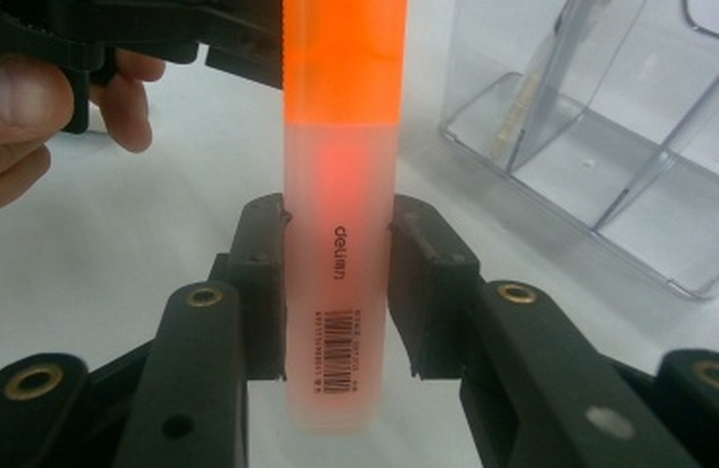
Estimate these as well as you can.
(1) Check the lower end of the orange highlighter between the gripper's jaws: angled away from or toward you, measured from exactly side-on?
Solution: Away
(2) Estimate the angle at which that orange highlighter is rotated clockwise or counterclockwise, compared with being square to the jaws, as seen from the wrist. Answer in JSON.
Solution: {"direction": "CW", "degrees": 1}
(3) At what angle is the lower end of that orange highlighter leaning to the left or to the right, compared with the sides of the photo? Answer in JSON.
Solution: {"direction": "left", "degrees": 2}
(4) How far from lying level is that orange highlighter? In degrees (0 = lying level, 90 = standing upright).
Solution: 44°
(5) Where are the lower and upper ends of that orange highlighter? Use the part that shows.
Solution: (329, 432) and (346, 0)
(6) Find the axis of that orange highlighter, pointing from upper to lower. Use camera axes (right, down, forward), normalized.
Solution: (-0.05, 0.97, 0.22)
